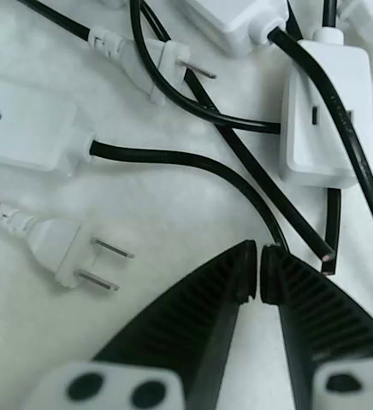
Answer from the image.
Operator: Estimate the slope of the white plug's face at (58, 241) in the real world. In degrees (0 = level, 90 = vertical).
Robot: 2°
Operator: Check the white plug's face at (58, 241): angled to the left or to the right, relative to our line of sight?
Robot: left
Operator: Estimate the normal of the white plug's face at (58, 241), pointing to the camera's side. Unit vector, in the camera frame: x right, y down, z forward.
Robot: [-0.22, -0.15, -0.97]
